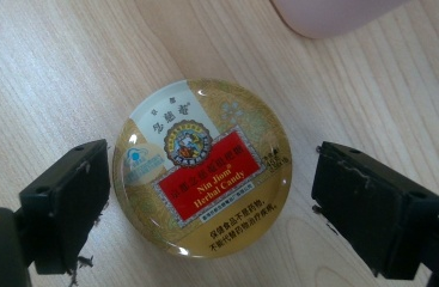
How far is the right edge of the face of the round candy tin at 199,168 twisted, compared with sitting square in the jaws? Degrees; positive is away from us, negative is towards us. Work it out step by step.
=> Normal (right, down, forward): [0.20, 0.01, -0.98]
Line between the fingertips: [0.99, 0.01, 0.14]
Result: 3
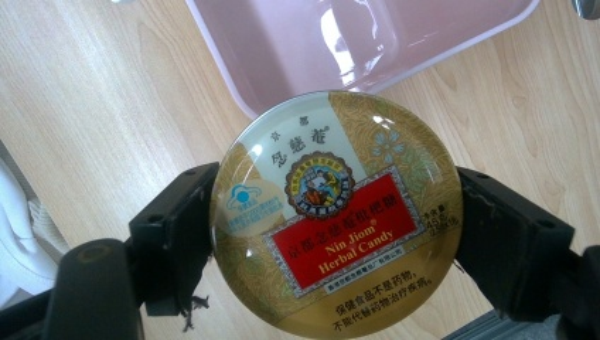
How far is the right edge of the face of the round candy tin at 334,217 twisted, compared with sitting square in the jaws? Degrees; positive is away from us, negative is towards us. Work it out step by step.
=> Normal (right, down, forward): [0.05, 0.13, -0.99]
Line between the fingertips: [1.00, 0.01, 0.01]
Result: 3
